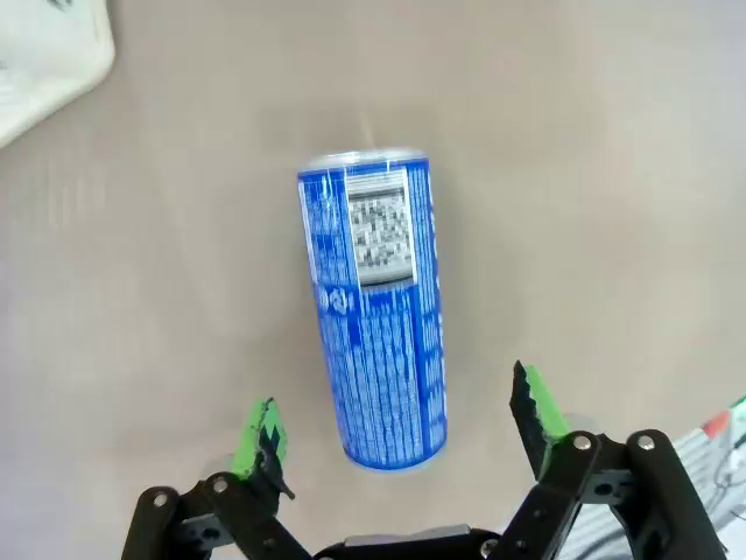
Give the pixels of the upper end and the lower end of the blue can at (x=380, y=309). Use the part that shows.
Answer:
(x=361, y=151) and (x=399, y=468)
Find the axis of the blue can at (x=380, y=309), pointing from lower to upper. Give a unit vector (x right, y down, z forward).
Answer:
x=-0.12, y=-0.95, z=-0.28
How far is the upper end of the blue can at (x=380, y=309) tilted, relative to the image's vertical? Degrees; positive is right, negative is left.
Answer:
-7
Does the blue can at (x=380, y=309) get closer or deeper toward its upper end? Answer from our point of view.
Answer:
closer
